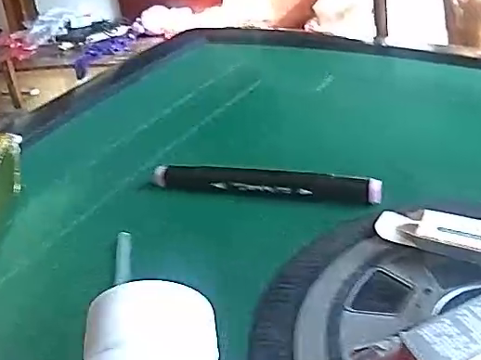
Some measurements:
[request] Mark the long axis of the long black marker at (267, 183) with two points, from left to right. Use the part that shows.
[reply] (152, 176) and (381, 193)
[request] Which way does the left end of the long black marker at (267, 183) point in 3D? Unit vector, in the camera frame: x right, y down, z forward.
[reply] (-0.95, -0.06, 0.31)
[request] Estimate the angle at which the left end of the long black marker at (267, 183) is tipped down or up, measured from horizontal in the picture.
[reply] 4° up
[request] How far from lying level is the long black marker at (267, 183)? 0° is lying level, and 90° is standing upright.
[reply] 0°
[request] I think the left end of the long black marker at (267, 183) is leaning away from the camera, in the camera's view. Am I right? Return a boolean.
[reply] true
